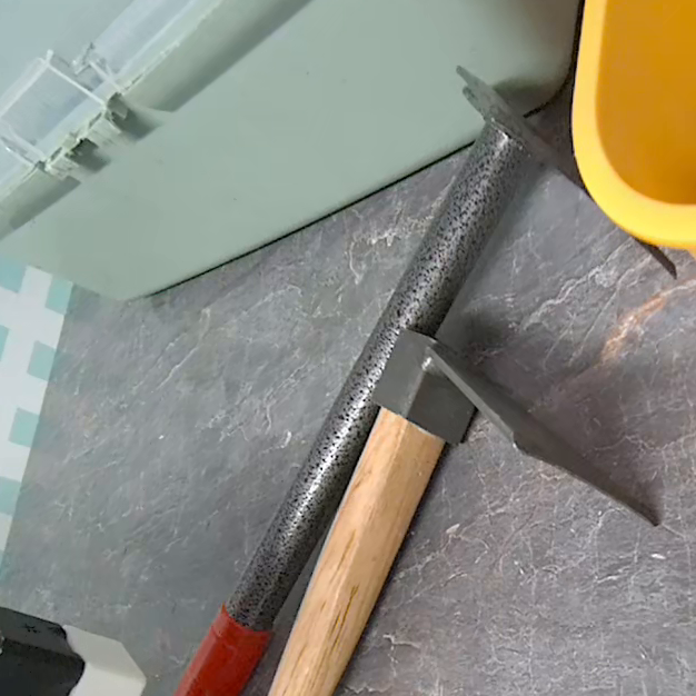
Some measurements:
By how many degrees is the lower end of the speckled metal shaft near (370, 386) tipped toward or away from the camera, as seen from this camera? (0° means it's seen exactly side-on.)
5° away

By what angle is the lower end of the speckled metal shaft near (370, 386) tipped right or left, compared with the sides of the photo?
28° left

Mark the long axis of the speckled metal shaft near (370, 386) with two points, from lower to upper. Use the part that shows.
(243, 626) and (507, 128)

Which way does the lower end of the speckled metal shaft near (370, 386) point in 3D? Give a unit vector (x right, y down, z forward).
[-0.51, 0.86, 0.06]

